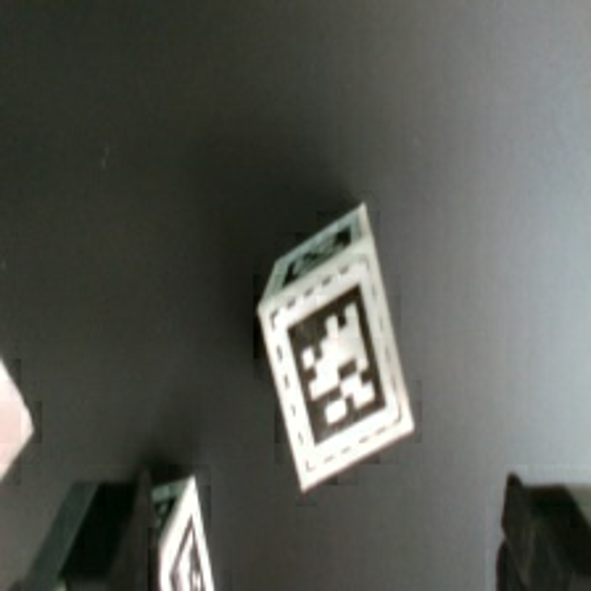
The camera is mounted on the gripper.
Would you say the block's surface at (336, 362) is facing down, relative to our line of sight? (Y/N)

Y

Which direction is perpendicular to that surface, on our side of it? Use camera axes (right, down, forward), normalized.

x=-0.11, y=0.25, z=-0.96

